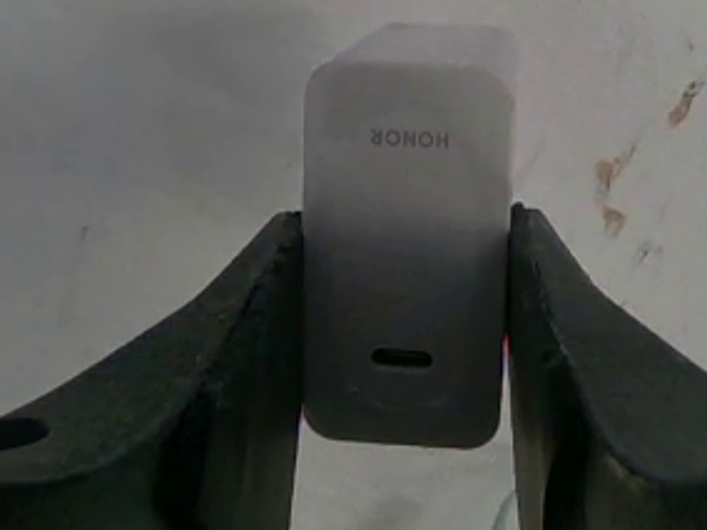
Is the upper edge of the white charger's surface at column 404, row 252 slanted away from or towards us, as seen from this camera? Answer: Towards.
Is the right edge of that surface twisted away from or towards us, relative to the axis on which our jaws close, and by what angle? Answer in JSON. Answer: {"direction": "towards", "degrees": 4}
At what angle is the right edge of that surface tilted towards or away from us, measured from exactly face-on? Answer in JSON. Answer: {"direction": "towards", "degrees": 7}
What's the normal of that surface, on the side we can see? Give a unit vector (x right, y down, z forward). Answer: x=-0.16, y=0.30, z=-0.94
